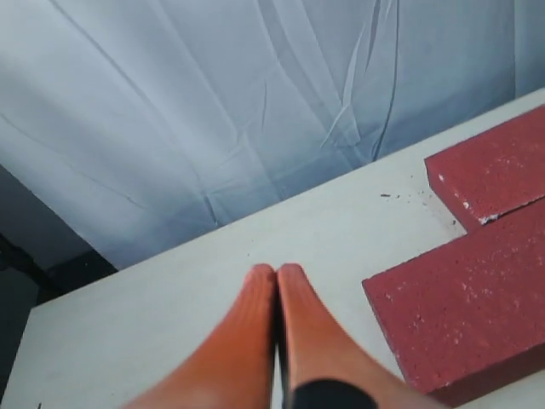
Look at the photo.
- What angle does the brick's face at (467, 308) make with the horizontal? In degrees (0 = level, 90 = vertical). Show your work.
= Normal (right, down, forward): [-0.35, -0.67, -0.65]
Up: [-0.35, -0.68, -0.65]
Result: 1 deg
